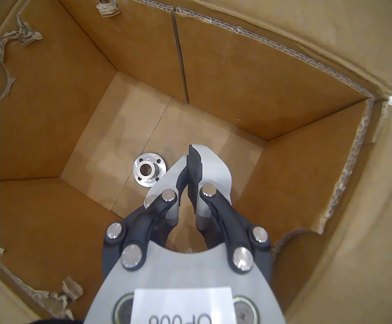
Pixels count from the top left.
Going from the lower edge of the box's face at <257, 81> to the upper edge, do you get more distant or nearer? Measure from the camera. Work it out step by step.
Normal (right, down, forward): x=-0.47, y=0.88, z=-0.04
Result: nearer
